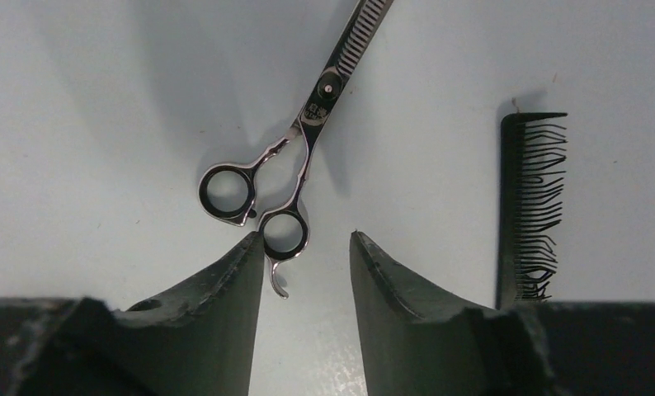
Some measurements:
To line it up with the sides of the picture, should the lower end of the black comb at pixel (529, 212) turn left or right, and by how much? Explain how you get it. Ends: lower (521, 312); upper (536, 112)
Result: turn it 4° right
